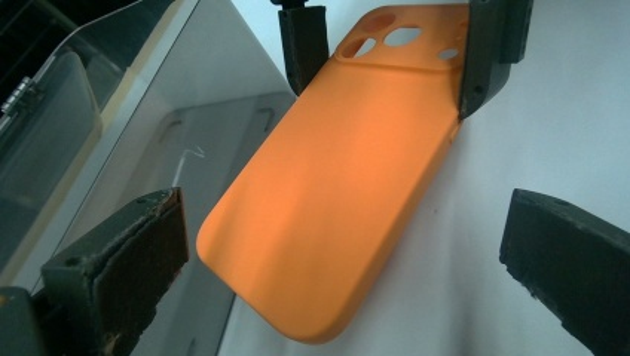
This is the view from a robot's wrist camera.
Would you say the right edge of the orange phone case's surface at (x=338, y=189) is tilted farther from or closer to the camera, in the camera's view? Closer.
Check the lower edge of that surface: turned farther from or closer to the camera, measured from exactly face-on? Closer.
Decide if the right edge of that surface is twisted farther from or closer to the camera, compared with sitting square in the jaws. Closer.
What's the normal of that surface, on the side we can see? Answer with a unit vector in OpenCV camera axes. (-0.40, -0.49, -0.77)
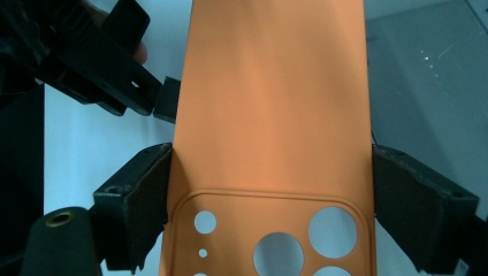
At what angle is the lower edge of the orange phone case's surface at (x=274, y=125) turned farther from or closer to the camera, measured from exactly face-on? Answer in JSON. {"direction": "closer", "degrees": 16}
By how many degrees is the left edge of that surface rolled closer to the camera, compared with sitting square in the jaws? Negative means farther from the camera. -3
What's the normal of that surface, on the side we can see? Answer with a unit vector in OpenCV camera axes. (-0.03, -0.23, -0.97)
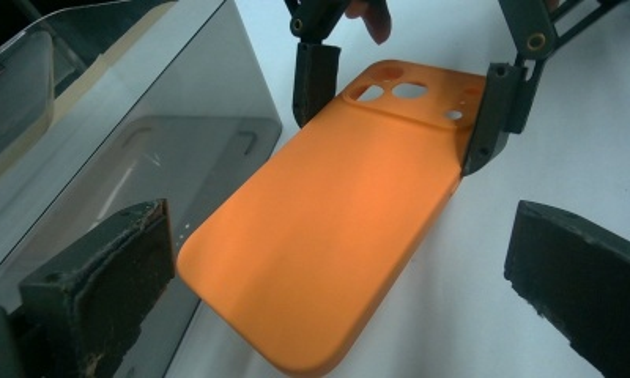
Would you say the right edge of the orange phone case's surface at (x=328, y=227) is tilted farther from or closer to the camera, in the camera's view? Closer.
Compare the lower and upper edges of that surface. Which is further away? Upper.
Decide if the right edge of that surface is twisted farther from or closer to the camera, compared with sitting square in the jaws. Closer.
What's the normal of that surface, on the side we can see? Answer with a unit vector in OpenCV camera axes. (-0.21, -0.62, -0.76)
